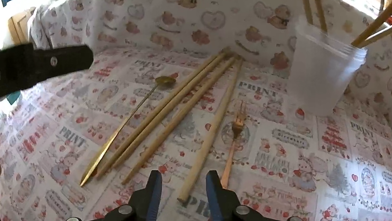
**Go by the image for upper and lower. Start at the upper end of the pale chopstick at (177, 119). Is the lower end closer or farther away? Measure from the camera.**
Closer

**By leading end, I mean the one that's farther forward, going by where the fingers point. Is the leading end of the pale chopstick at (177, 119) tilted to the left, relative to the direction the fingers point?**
No

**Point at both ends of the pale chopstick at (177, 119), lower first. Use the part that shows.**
(122, 184) and (234, 56)

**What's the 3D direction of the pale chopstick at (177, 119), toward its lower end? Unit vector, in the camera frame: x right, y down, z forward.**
(-0.51, 0.61, -0.61)

